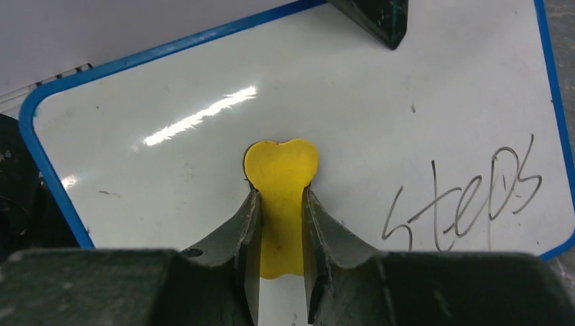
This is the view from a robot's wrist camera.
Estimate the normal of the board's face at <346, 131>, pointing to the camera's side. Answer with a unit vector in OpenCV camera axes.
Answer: (0.20, 0.08, -0.98)
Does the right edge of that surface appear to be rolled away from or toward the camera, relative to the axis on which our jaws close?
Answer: away from the camera
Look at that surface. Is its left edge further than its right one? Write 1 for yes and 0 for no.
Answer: 0
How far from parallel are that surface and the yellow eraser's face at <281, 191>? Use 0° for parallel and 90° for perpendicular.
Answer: 2 degrees
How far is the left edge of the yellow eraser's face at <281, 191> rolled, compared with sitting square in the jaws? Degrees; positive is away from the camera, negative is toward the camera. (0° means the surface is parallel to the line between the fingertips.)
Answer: -10
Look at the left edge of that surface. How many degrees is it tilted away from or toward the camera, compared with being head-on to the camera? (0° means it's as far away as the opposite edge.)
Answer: 9 degrees toward the camera
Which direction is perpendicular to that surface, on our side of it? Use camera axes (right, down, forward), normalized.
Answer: (0.17, 0.06, -0.98)
